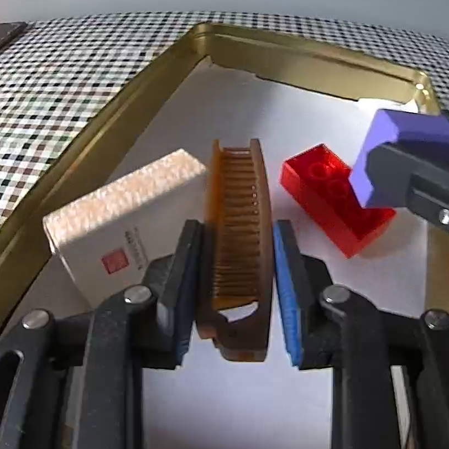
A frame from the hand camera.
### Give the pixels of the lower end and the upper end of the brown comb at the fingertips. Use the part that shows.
(x=233, y=361) and (x=238, y=138)

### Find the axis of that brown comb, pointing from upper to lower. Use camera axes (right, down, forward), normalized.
[-0.04, 0.83, -0.56]

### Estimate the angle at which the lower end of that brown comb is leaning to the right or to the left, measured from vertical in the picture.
1° left

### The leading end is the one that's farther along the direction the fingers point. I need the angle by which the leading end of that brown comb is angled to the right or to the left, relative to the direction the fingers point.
1° right

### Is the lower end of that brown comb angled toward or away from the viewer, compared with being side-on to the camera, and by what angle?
34° toward

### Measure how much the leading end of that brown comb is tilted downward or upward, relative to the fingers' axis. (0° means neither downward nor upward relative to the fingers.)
27° up

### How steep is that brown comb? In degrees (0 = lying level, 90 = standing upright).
0°

